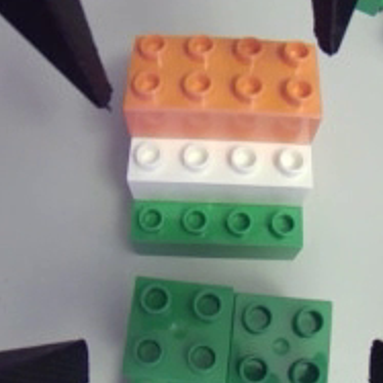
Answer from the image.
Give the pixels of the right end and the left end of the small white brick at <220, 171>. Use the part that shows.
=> <312, 176> and <128, 168>
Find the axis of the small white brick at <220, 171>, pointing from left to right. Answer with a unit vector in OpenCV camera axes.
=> x=1.00, y=0.04, z=-0.05
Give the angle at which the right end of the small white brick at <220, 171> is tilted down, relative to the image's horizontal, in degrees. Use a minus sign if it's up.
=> 3
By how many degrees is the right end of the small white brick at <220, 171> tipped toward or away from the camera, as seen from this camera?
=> 0 degrees
